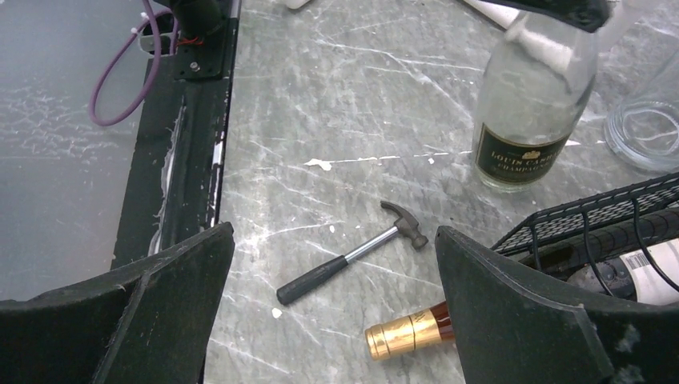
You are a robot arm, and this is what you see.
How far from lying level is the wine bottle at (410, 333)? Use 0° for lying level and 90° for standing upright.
2 degrees

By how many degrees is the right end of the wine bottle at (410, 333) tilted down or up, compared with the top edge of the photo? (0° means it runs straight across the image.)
up by 17 degrees

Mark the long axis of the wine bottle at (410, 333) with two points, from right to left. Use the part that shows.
(452, 320) and (367, 346)

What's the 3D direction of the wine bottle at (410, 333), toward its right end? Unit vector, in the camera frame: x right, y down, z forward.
(0.96, -0.29, -0.01)

